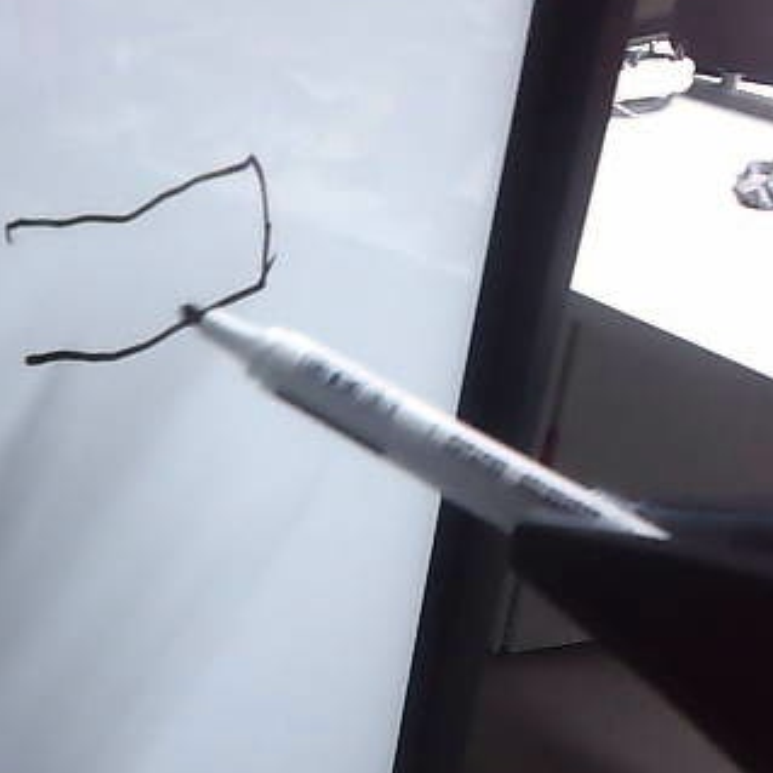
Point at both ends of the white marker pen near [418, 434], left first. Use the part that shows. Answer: [198, 321] and [654, 557]
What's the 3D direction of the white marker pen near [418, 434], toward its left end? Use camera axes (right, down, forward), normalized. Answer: [-0.88, -0.45, 0.16]
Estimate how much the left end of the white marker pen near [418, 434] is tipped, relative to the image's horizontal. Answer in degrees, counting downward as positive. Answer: -27
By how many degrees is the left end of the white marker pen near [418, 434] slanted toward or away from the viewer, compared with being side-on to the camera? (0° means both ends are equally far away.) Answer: 7° away from the viewer
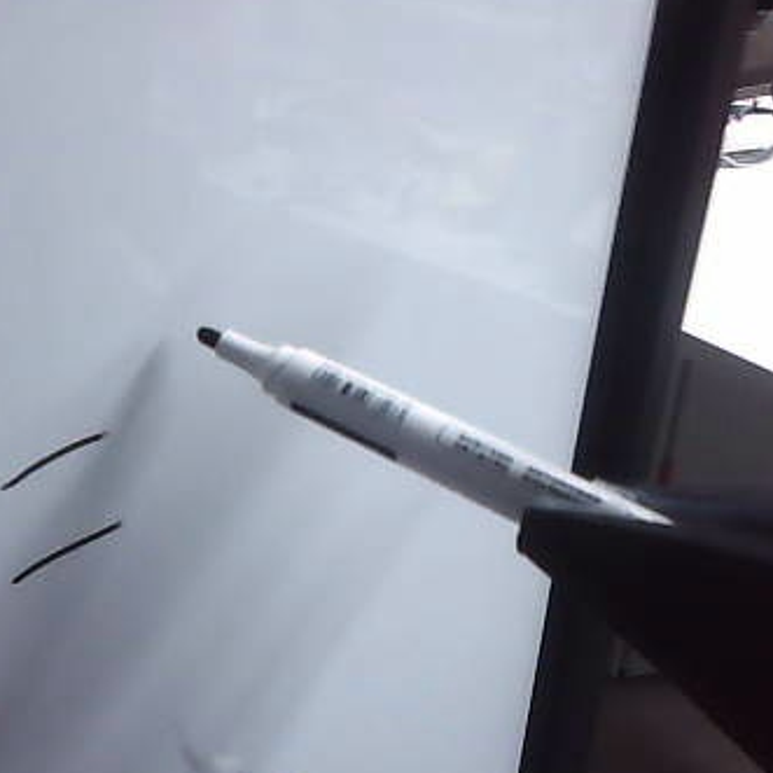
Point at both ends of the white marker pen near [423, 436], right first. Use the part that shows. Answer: [659, 539] and [196, 337]
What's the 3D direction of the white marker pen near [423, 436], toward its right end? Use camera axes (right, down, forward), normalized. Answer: [0.87, 0.37, -0.31]
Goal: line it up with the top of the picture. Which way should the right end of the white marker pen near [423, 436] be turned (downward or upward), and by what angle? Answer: turn it 24° upward
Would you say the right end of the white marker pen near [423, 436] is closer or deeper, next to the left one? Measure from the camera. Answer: closer
